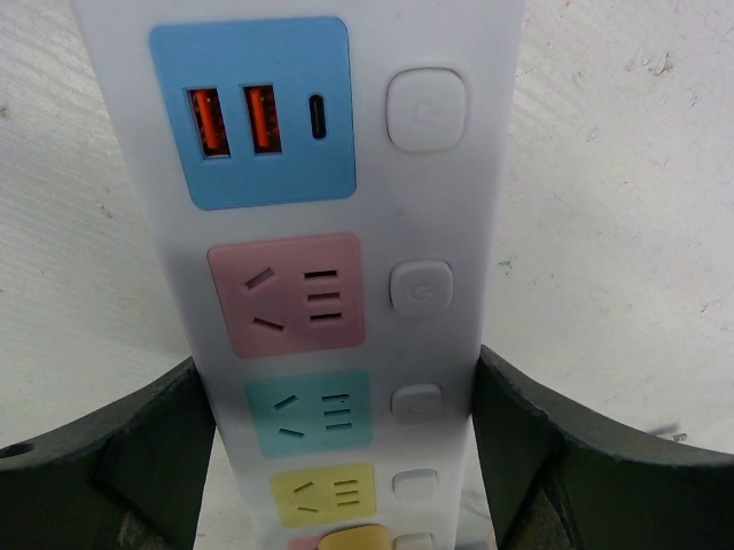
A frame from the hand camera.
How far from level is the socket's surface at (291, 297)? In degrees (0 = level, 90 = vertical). 1 deg
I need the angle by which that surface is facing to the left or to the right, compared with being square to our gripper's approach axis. To the right by 6 deg
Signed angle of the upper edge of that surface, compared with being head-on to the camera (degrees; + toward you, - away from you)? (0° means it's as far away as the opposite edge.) 34
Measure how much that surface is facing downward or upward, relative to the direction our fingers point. Upward by 16 deg
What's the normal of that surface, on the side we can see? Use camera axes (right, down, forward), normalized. (0.10, 0.52, -0.85)
